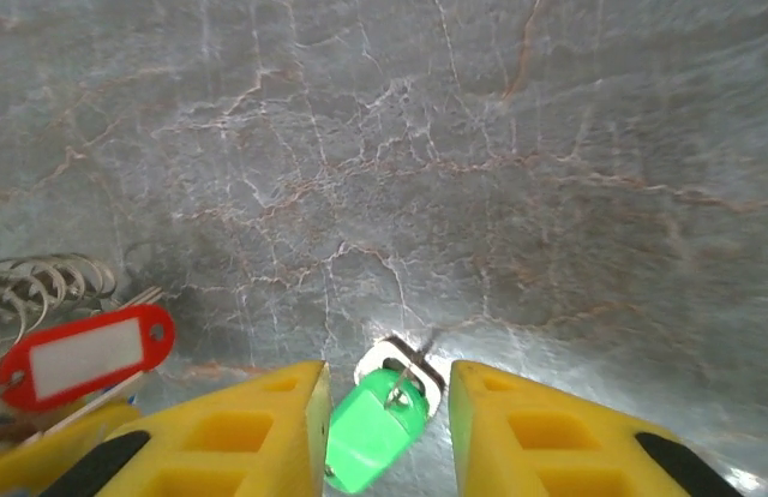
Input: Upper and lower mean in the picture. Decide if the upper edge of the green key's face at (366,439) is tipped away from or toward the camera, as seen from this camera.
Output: Toward.
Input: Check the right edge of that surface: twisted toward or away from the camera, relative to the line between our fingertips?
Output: Toward.
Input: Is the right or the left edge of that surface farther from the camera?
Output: Left.
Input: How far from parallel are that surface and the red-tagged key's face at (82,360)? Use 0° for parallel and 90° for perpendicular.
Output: 79°.
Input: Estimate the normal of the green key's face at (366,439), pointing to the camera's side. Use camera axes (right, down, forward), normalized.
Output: [-0.45, 0.20, -0.87]
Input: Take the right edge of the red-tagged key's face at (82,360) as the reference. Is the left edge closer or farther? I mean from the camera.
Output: Closer.
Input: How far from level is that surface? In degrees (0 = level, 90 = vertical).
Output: 79°.
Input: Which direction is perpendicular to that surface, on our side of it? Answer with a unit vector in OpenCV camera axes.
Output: [0.76, -0.12, -0.64]
